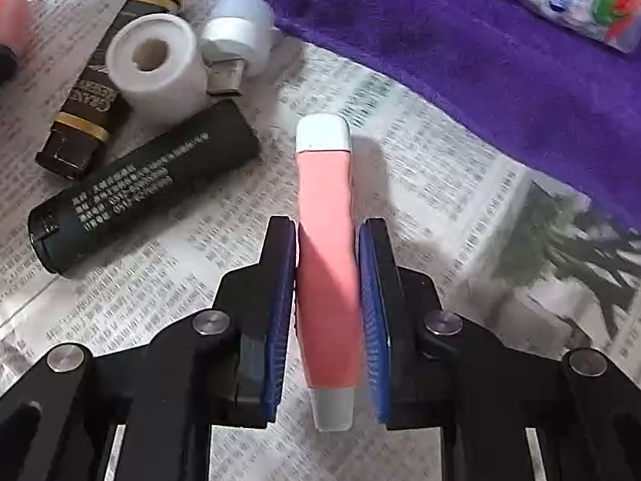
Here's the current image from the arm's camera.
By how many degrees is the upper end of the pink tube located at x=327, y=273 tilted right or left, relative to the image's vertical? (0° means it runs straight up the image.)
3 degrees left
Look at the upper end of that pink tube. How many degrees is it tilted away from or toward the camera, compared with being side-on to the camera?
7 degrees away from the camera
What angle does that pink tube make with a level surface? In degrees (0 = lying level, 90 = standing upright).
0 degrees
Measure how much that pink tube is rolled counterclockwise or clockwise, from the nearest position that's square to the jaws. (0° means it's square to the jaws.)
4 degrees counterclockwise
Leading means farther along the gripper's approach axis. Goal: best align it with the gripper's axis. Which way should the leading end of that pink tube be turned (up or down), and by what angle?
Turn it 49 degrees down
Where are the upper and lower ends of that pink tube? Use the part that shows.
x=320, y=114 and x=335, y=431
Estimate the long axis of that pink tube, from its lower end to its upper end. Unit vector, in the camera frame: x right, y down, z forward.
[-0.04, -0.98, 0.18]
